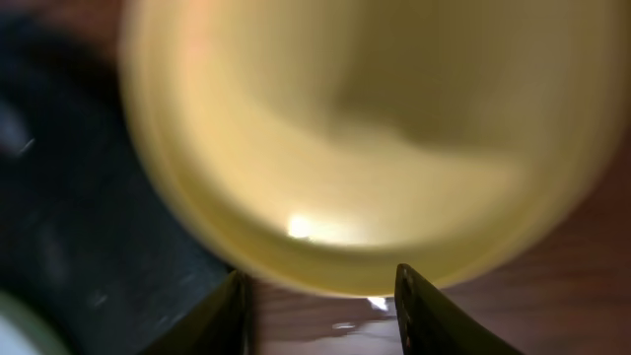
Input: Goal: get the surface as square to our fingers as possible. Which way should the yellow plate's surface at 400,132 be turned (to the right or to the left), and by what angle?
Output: Turn it right by 12 deg
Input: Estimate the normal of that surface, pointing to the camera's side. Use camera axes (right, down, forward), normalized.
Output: (-0.20, 0.24, -0.95)
